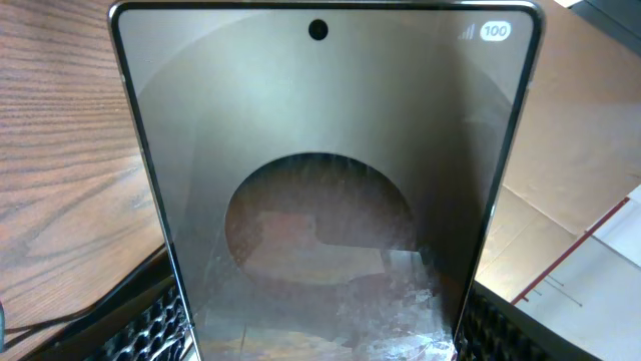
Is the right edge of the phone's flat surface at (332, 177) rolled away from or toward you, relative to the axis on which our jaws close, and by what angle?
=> Toward by 2°
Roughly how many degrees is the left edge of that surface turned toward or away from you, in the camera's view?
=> Away by 1°
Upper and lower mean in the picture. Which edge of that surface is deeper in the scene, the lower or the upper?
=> Lower
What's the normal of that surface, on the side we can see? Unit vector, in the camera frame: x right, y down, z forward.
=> (-0.05, 0.44, -0.90)
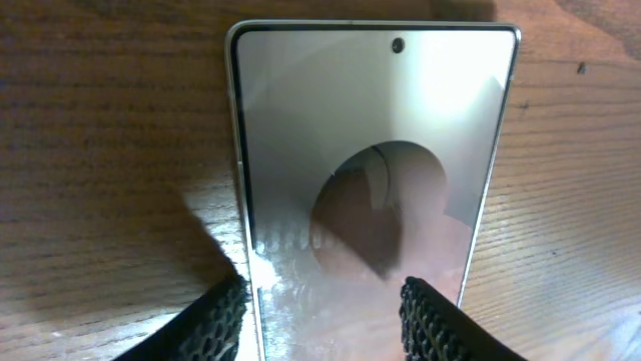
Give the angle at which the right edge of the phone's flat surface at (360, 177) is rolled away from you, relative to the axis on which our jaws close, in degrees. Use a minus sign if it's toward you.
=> 18
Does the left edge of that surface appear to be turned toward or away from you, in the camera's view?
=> Toward
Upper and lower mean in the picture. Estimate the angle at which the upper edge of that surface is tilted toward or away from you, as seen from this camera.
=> Toward by 26°
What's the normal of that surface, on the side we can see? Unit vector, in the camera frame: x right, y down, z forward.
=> (0.31, 0.41, -0.86)
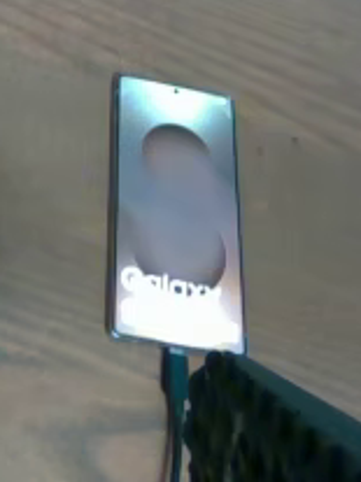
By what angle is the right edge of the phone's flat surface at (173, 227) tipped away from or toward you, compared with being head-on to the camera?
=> Away by 31°
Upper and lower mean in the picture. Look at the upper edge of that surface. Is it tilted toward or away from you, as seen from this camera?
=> Away
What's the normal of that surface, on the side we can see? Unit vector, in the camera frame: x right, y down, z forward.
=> (0.50, -0.27, -0.82)
